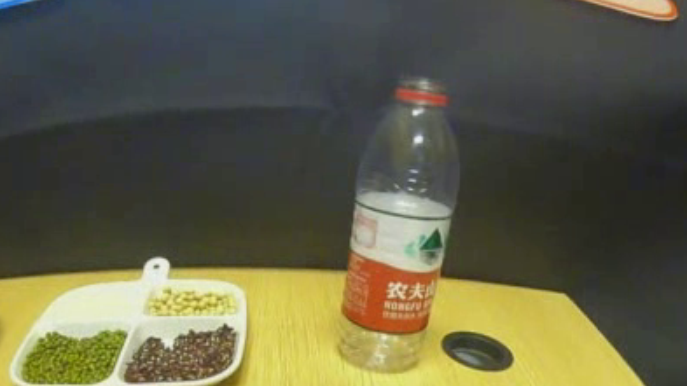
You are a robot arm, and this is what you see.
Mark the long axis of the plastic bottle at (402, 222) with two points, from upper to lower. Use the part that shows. (421, 78) and (376, 370)
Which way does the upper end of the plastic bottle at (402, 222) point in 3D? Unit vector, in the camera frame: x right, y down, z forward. [0.11, -0.99, -0.05]
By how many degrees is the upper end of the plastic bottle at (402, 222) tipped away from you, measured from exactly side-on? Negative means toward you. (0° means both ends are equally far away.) -6
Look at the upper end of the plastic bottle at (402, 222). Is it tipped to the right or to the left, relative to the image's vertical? right
